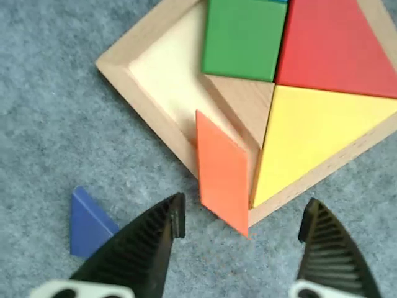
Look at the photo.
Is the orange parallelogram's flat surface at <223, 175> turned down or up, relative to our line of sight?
Down
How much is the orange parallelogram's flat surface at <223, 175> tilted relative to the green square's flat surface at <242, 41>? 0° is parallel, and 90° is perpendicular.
3°
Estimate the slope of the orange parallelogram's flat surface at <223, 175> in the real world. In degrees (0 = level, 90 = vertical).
2°
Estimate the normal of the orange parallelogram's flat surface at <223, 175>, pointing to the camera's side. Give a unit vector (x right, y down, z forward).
x=0.04, y=0.30, z=-0.95
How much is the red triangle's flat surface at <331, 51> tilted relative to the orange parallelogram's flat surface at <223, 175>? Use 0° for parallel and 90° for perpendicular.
3°
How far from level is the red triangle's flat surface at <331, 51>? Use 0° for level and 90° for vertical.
1°
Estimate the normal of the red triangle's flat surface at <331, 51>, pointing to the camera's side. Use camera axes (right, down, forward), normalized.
x=-0.02, y=0.31, z=-0.95
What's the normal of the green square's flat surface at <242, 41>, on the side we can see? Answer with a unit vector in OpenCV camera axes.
x=-0.02, y=0.30, z=-0.95
